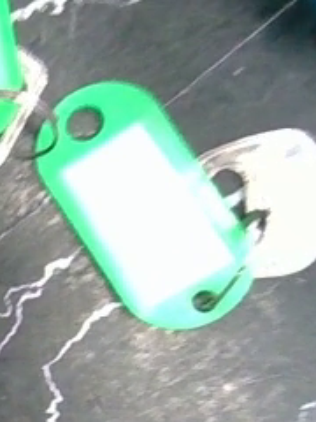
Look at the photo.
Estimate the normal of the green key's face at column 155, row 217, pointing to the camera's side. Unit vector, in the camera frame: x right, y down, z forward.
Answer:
(0.09, -0.05, -0.99)
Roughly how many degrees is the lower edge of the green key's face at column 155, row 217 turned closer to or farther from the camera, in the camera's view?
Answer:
3 degrees closer to the camera
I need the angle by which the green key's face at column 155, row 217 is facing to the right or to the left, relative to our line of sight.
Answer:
5 degrees to the right
